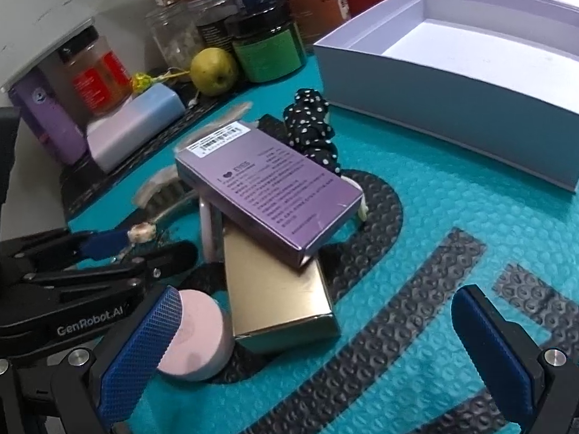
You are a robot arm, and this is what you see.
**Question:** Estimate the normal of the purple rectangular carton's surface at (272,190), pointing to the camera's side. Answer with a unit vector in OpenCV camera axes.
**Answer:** (0.06, -0.66, -0.75)

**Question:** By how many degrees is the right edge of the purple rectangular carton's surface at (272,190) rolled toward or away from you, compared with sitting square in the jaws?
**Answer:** Away by 7 degrees

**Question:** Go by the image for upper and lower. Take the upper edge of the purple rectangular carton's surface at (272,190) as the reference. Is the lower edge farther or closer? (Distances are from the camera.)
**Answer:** Closer

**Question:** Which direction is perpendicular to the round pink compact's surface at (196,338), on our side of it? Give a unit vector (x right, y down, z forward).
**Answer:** (-0.28, -0.56, -0.78)

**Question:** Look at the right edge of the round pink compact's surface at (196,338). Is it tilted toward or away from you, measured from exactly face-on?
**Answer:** Toward

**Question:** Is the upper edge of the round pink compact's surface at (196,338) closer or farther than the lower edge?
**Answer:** Farther

